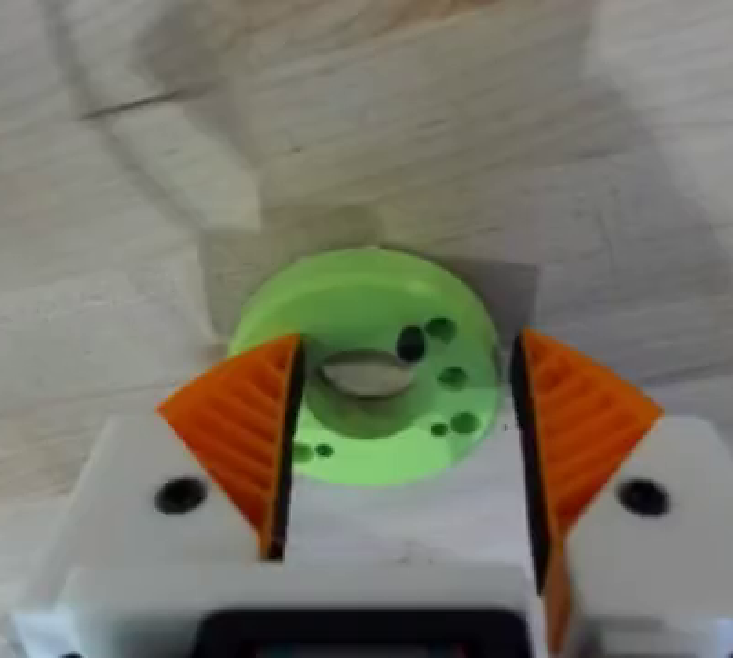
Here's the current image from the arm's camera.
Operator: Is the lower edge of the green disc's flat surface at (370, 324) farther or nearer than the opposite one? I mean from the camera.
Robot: farther
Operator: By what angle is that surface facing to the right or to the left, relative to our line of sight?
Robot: 2° to the left
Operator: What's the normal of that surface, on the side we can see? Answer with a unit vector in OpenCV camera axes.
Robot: [-0.04, 0.58, -0.82]
